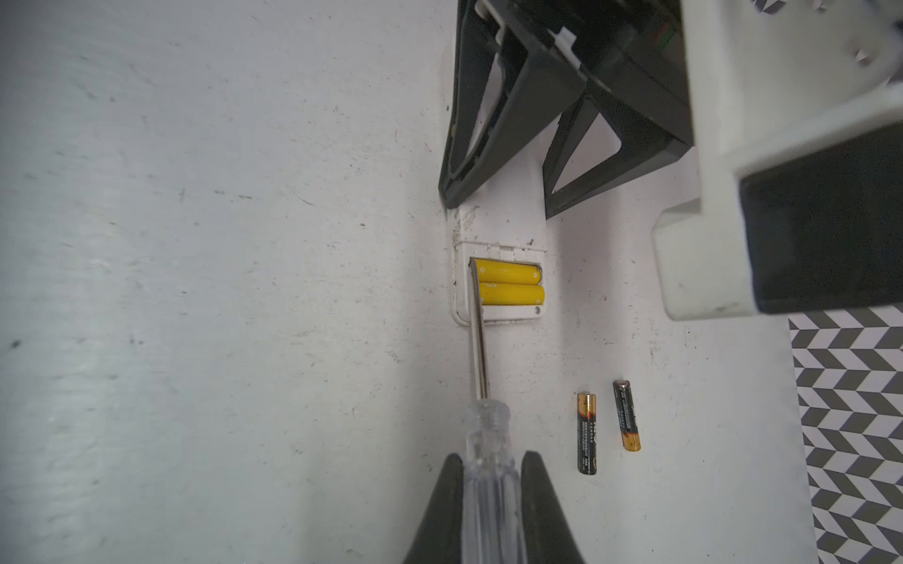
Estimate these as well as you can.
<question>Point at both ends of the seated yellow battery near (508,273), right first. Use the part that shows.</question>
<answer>(541,276) and (475,270)</answer>
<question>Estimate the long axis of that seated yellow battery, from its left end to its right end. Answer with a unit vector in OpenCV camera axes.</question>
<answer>(0.90, 0.05, 0.43)</answer>
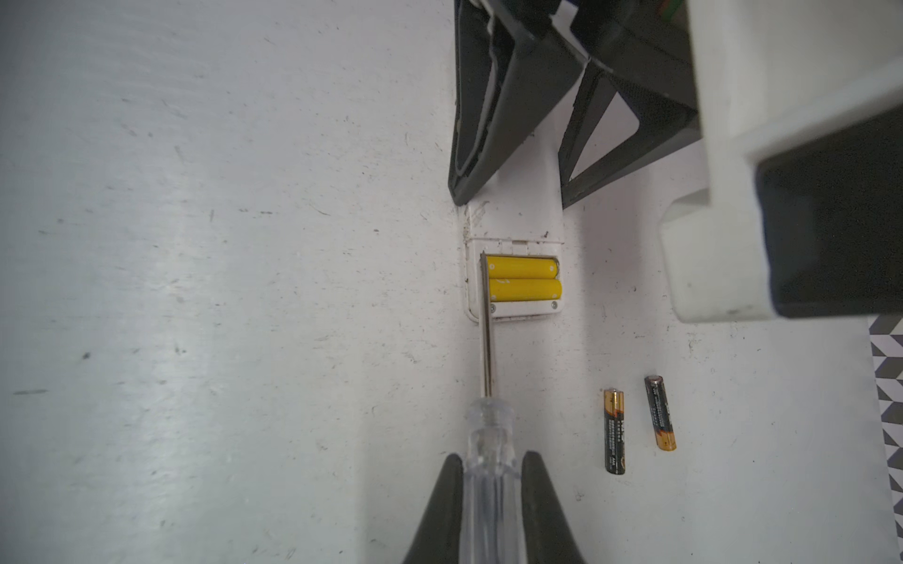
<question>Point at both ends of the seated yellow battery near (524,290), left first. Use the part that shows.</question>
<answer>(489,290) and (561,289)</answer>
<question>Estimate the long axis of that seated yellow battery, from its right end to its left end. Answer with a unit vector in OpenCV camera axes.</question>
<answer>(-0.95, 0.01, -0.31)</answer>
